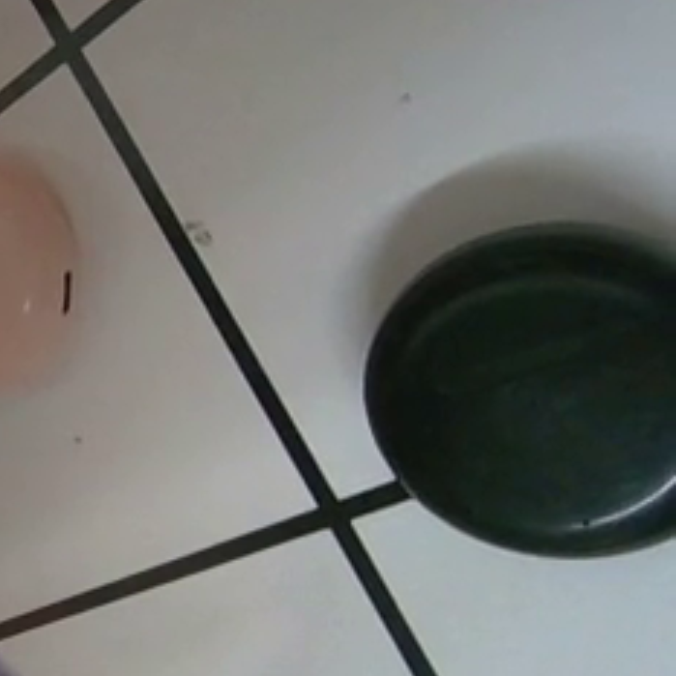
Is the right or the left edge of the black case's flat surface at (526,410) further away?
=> The left edge
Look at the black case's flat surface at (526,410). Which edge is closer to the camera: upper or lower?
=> The upper edge
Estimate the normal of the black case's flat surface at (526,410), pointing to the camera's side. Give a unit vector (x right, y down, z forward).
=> [-0.31, 0.19, -0.93]
